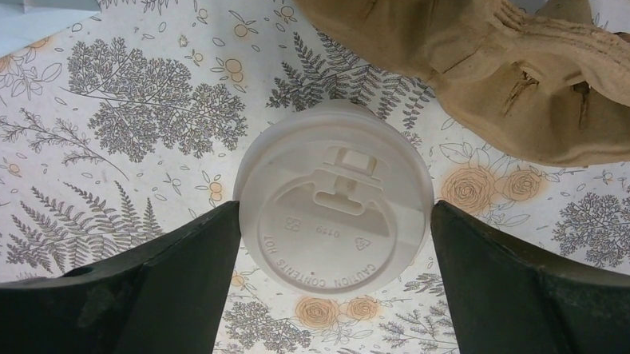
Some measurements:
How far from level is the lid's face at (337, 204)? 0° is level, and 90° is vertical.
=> 3°
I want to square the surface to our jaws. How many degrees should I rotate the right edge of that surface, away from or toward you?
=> turn it 1° toward me
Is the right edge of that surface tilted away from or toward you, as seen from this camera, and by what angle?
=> 0°
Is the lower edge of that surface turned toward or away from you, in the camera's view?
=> away from me
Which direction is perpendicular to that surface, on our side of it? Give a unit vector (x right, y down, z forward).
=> x=-0.06, y=0.39, z=-0.92
